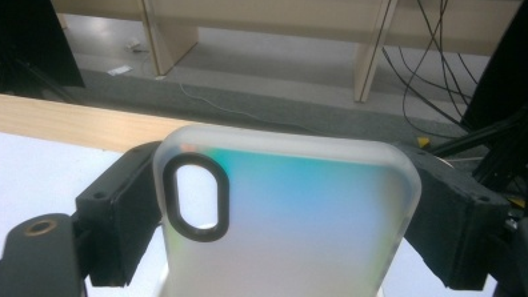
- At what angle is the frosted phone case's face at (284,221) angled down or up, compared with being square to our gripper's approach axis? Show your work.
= Normal (right, down, forward): x=-0.04, y=0.47, z=-0.88
Fingers: x=-0.06, y=-0.34, z=0.94
Result: Down by 8°
